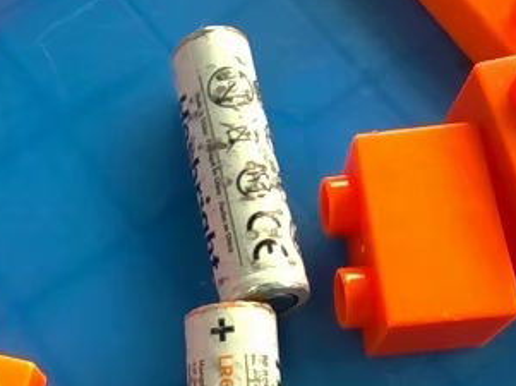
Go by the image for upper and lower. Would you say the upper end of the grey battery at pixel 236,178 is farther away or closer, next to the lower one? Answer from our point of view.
farther away
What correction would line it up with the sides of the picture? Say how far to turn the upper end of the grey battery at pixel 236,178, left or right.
turn it right by 13°
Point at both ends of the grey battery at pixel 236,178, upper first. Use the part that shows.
202,28 and 267,315
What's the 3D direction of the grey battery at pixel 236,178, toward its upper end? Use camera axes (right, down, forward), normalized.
x=-0.22, y=-0.86, z=0.47
